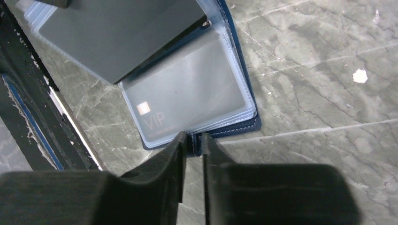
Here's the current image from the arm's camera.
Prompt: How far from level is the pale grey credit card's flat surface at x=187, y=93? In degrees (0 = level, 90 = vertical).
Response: 5°

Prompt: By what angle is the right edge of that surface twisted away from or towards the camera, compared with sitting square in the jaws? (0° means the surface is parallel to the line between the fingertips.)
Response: towards the camera by 19°

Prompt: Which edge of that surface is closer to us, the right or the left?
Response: the right edge

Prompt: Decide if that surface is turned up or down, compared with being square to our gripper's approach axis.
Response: up

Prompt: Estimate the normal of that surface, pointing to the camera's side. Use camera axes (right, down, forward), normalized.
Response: x=-0.36, y=0.26, z=-0.90

